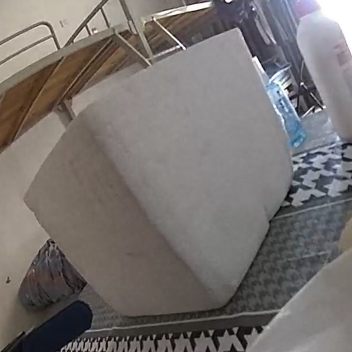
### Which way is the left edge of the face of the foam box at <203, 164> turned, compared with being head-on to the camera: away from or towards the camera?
Towards the camera

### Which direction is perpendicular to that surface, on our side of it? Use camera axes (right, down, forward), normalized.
x=0.61, y=-0.25, z=-0.75

